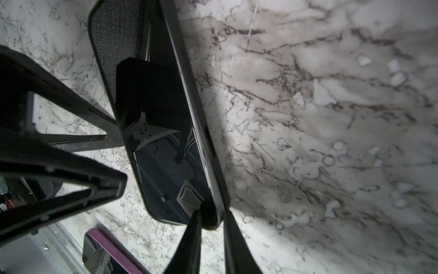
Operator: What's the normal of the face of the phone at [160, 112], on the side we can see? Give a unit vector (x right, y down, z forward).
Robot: [-0.34, 0.24, -0.91]
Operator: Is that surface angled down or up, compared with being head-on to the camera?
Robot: down
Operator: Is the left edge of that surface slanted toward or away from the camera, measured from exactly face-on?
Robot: away
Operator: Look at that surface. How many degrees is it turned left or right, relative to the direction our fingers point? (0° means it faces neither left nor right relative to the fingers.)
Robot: left by 23 degrees
